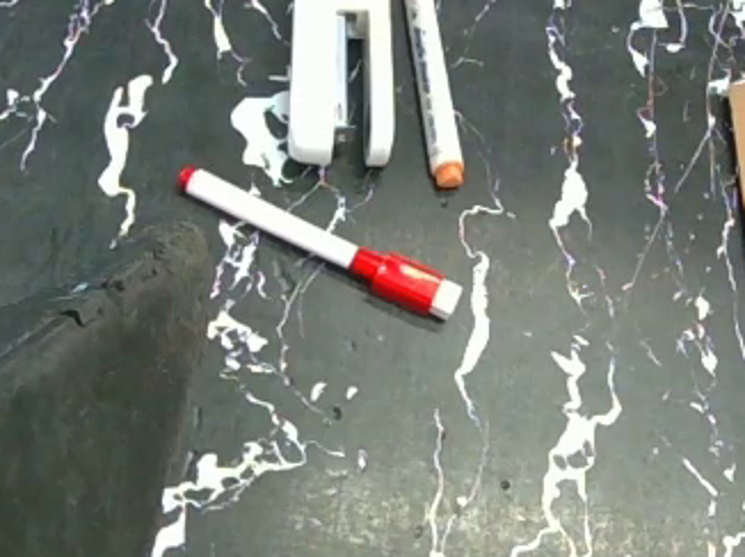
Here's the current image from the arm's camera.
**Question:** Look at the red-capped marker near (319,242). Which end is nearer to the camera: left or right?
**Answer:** Right

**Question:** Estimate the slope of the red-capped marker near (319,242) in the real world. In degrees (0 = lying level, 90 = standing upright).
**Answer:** 2°

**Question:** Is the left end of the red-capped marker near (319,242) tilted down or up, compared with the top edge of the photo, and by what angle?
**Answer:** 26° up

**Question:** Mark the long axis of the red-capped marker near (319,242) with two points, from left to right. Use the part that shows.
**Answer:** (180,174) and (454,306)

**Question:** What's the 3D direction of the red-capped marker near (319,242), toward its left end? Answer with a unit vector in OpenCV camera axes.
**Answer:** [-0.90, -0.44, 0.09]

